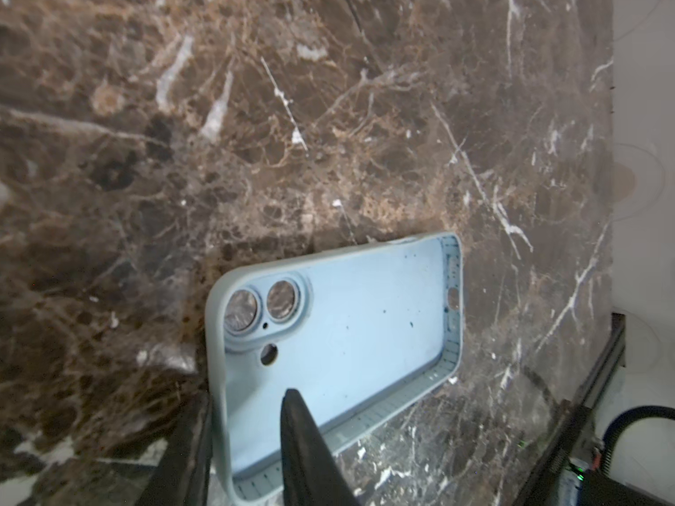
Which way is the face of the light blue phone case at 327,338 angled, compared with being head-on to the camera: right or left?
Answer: right
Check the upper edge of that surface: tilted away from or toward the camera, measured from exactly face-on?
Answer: toward
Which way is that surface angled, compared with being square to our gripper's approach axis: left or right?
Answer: right
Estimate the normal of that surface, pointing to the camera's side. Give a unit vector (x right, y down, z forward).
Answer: x=0.74, y=0.08, z=-0.67
